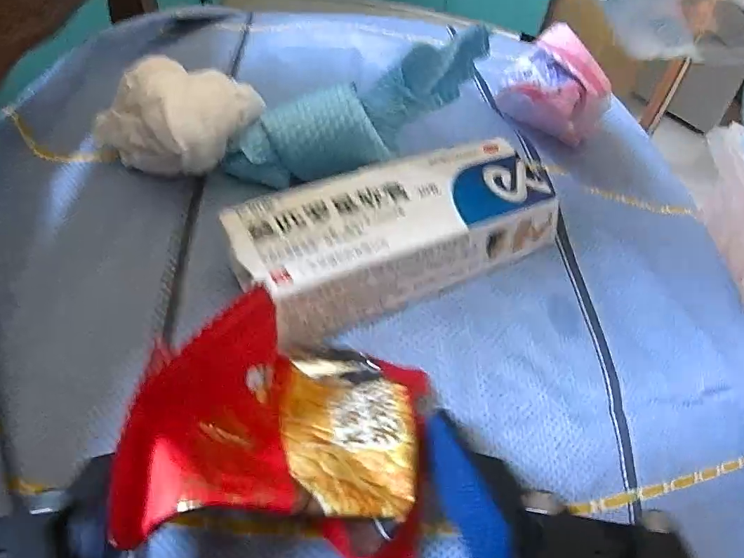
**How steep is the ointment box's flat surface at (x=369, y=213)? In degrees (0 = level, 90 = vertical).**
1 deg.

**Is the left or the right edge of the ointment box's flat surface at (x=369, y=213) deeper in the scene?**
The right edge.

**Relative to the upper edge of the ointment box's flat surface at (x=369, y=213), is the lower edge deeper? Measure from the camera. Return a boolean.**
False

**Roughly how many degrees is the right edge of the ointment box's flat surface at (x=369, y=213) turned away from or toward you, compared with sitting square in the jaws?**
Away from me by 1 deg.

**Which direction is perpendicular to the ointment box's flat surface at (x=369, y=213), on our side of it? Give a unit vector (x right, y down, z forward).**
[0.18, -0.58, -0.80]

